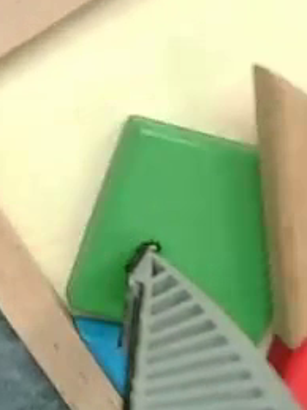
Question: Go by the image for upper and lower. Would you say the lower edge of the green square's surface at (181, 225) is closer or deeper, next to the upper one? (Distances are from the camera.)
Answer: Deeper

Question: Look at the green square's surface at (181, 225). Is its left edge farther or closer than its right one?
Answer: Closer

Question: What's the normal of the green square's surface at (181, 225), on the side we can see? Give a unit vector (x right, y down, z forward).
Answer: (0.20, 0.36, -0.91)

